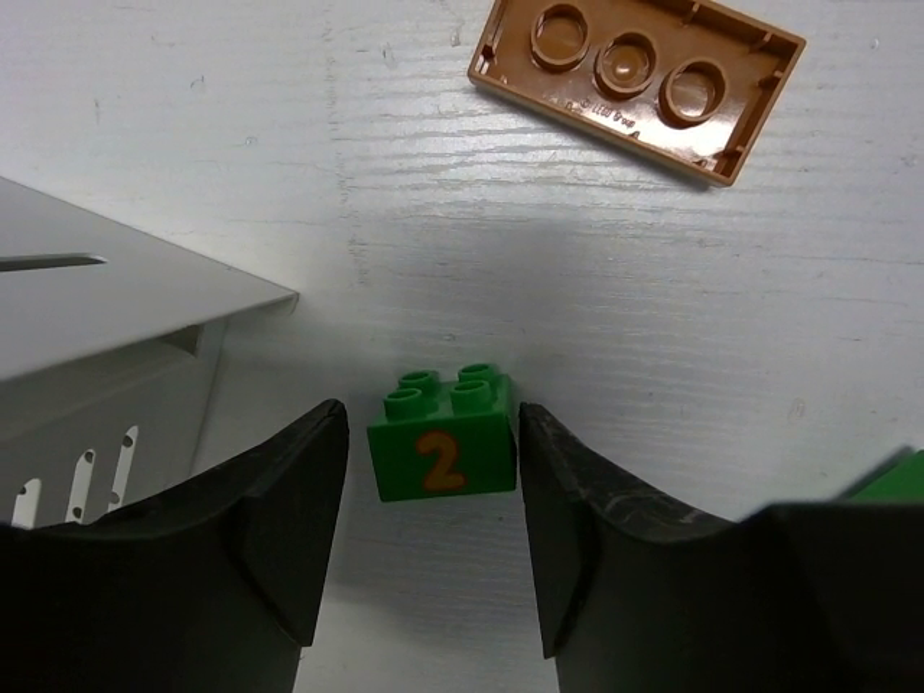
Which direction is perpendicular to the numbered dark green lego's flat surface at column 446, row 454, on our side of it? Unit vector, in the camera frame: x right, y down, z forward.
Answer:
(-0.06, 0.31, -0.95)
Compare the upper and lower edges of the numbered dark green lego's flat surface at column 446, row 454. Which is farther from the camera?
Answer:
The lower edge.
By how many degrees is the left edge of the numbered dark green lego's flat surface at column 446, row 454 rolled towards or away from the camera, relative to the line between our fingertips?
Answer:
Away from the camera by 4 degrees.
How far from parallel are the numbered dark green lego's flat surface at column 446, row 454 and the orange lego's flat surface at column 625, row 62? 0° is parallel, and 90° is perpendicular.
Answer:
5 degrees.
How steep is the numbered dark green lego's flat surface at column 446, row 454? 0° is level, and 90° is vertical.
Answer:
6 degrees.
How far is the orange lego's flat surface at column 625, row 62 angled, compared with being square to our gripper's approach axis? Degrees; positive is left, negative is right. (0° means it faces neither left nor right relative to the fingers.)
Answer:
10
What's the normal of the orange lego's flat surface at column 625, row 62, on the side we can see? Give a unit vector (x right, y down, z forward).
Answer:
(-0.15, 0.31, -0.94)
